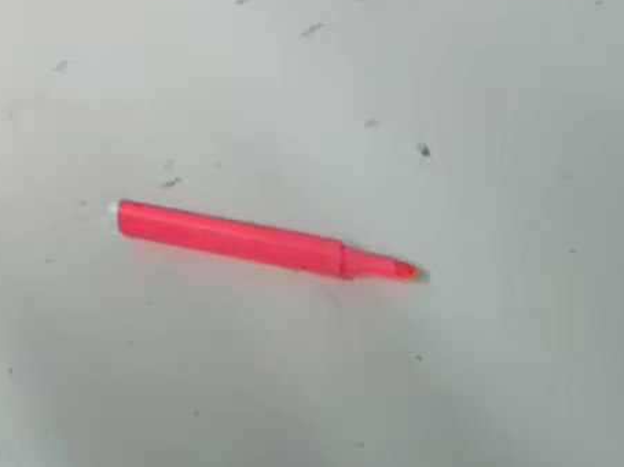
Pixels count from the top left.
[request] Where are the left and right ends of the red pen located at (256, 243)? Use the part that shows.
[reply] (117, 216) and (417, 273)
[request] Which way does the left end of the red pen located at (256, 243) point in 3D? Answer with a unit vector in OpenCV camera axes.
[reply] (-0.99, -0.10, 0.05)
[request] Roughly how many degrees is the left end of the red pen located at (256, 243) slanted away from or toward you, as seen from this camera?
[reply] away from me by 5°
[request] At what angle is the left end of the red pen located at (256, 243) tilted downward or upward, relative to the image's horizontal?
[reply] upward by 11°
